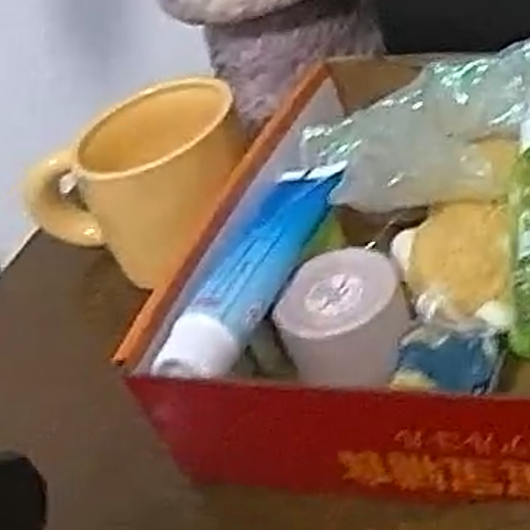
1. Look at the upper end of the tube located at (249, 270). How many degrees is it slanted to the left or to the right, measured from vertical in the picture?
to the right by 34 degrees
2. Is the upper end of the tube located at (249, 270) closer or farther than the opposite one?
farther
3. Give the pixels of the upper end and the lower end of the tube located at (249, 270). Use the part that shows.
(328, 154) and (174, 387)
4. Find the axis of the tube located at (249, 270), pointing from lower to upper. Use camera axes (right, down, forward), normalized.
(0.38, -0.57, 0.73)
